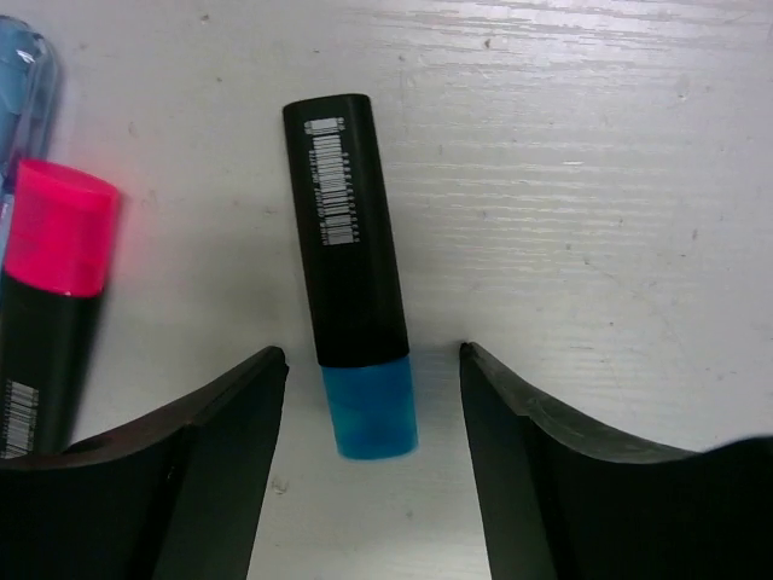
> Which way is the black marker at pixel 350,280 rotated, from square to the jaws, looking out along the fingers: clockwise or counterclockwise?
CCW
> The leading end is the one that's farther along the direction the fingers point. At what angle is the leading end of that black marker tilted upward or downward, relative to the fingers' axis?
Up by 52 degrees
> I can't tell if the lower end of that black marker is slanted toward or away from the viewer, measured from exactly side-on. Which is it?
Away
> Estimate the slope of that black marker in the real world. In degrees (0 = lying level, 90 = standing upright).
4 degrees
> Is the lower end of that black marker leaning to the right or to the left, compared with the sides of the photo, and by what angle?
Right by 9 degrees
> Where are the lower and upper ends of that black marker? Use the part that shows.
379,458 and 321,97
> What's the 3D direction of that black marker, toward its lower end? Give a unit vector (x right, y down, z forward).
(0.14, 0.97, 0.20)
